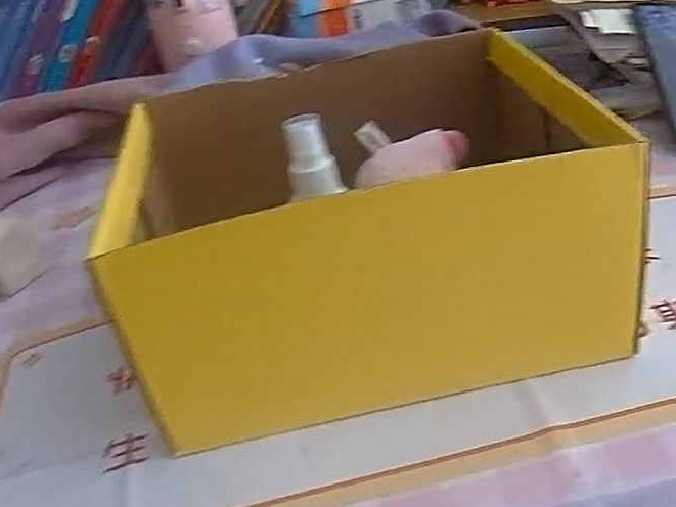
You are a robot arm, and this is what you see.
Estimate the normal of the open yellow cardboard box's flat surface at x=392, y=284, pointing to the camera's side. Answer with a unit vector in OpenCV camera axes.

(0.14, 0.49, -0.86)

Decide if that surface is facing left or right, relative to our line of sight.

right

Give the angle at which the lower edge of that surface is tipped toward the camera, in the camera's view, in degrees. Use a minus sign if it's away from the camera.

-33

